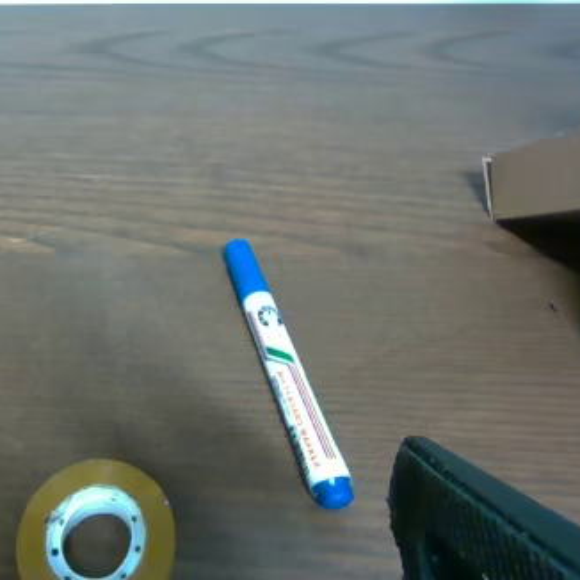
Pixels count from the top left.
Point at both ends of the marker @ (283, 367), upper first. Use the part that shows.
(232, 240) and (340, 508)
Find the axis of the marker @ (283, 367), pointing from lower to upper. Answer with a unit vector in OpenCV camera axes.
x=-0.33, y=-0.74, z=0.59
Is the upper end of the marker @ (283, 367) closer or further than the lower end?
Further
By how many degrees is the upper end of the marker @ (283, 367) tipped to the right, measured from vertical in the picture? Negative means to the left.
-22
